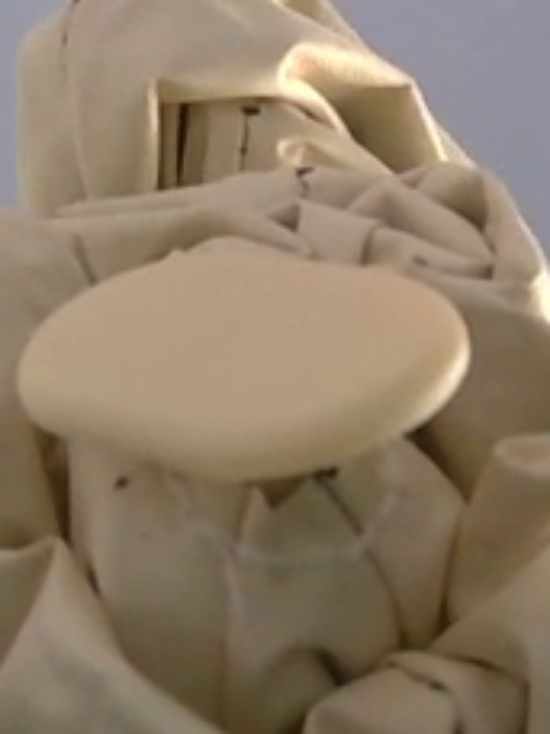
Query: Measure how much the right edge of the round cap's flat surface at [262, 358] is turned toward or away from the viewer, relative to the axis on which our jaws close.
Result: 3° toward
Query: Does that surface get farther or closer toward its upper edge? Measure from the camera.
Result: farther
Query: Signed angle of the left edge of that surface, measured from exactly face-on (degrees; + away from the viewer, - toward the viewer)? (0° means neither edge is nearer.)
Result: 6
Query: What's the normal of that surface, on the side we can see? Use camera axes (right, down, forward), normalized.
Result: x=-0.06, y=-0.74, z=-0.66
